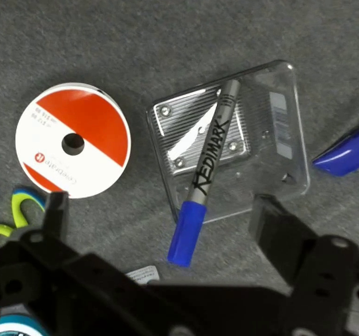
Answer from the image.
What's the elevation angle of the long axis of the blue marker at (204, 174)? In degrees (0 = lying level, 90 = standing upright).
35 degrees.

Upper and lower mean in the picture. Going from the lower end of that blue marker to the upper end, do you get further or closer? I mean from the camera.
Further.

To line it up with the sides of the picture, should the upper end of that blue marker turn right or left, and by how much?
Turn it 18 degrees left.

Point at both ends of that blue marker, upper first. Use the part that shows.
(235, 80) and (175, 264)

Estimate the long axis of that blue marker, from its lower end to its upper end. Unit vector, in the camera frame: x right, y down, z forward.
(0.30, -0.87, 0.39)

